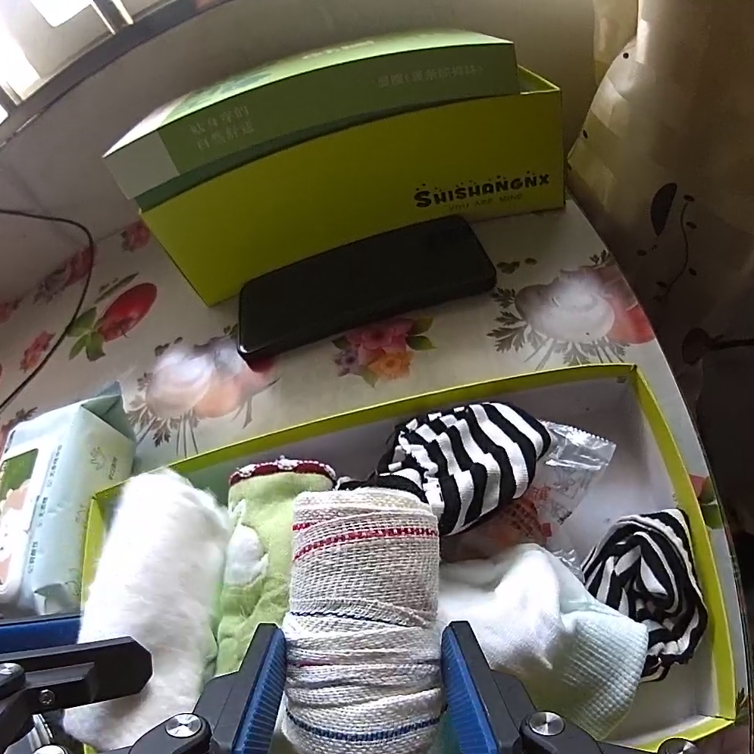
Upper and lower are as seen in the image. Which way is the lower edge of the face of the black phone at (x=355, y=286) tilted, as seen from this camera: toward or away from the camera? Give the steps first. Normal (right, down, forward): [-0.25, -0.56, -0.79]
Result: Toward the camera
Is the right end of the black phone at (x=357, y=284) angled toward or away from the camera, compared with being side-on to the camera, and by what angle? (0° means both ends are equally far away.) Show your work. Ends: right (x=488, y=249); left (x=231, y=332)
Axis, left to right (right, down, forward): [0.95, -0.30, -0.09]
Result: 4 degrees toward the camera
